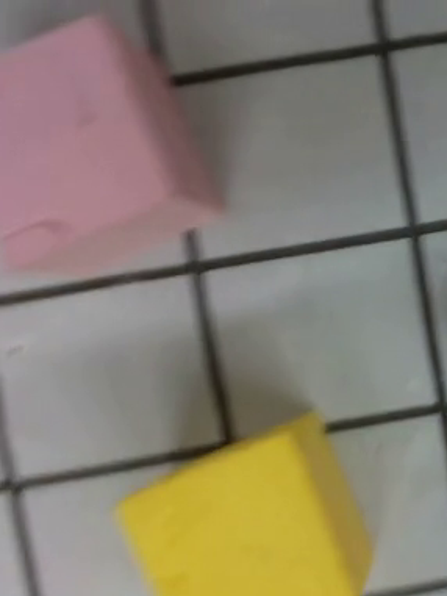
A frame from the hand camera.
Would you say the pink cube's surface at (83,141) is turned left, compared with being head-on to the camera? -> yes
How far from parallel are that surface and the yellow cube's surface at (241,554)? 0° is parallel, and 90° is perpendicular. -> 1°
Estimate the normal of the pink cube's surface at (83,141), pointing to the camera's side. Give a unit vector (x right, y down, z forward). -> (-0.26, -0.03, -0.97)
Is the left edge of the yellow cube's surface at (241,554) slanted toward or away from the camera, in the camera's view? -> away from the camera
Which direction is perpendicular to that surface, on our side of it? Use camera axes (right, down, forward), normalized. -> (-0.25, -0.02, -0.97)
